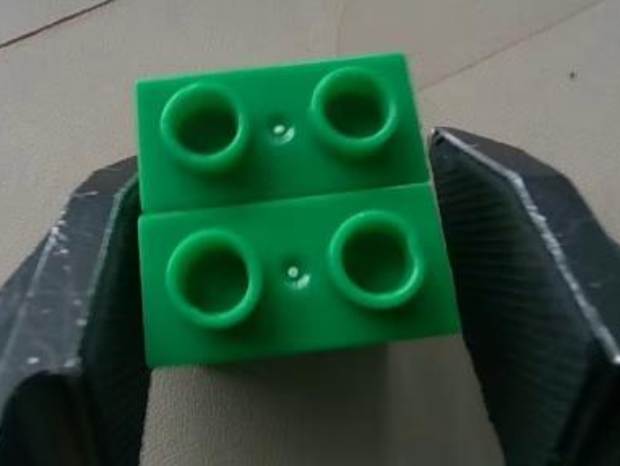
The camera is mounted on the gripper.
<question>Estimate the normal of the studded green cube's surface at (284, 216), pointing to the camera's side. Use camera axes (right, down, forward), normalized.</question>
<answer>[0.08, -0.27, -0.96]</answer>
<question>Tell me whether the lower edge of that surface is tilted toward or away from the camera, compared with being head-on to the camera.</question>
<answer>Toward.</answer>
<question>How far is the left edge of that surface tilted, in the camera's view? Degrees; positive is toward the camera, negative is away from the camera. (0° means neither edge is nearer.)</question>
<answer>3</answer>
